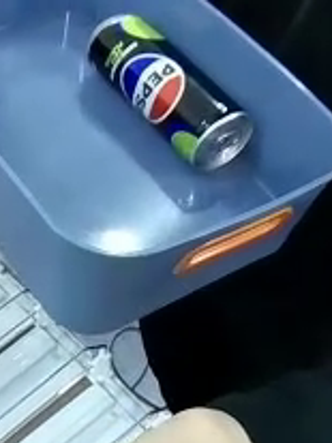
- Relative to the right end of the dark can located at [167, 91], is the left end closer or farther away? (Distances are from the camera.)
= farther away
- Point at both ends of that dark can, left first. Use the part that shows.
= [98, 28] and [234, 157]
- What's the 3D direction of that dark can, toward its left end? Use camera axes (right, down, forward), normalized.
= (-0.60, -0.71, 0.37)
